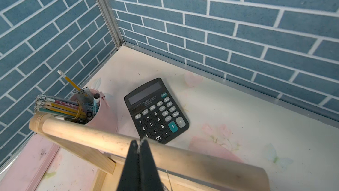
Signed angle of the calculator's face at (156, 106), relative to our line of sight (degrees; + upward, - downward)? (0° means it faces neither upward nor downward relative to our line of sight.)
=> 20
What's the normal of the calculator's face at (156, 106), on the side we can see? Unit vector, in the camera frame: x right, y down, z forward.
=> [0.01, -0.40, -0.92]
